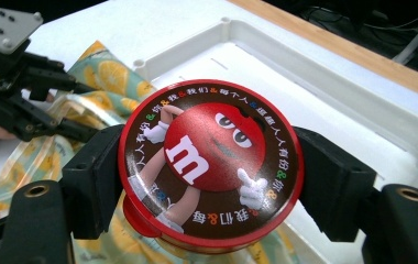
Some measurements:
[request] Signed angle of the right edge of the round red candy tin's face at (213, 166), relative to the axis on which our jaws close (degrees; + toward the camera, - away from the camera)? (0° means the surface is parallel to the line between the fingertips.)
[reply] -1
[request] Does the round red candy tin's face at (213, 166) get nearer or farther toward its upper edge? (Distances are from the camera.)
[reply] farther
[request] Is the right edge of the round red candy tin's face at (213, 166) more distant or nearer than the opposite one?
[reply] more distant
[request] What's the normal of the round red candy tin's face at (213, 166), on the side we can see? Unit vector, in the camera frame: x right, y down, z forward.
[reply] [0.12, -0.48, -0.87]
